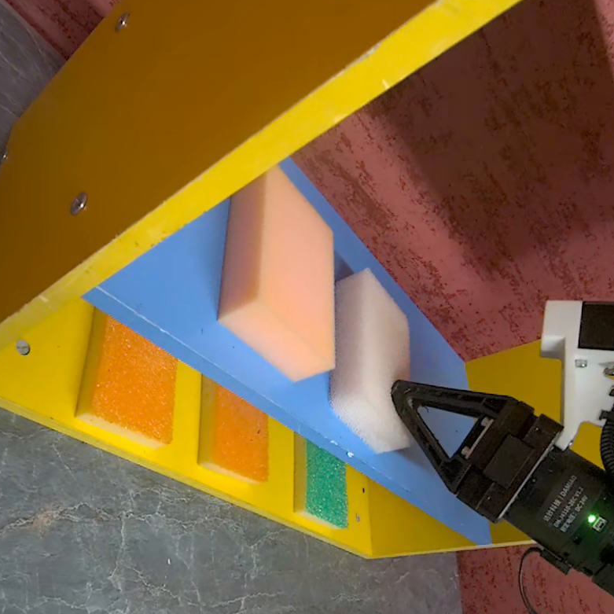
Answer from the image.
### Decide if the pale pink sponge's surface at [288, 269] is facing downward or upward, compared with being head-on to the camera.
Up.

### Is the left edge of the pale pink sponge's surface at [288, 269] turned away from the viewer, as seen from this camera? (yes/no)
No.

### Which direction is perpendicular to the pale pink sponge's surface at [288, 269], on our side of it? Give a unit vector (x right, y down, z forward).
x=0.82, y=-0.34, z=-0.47

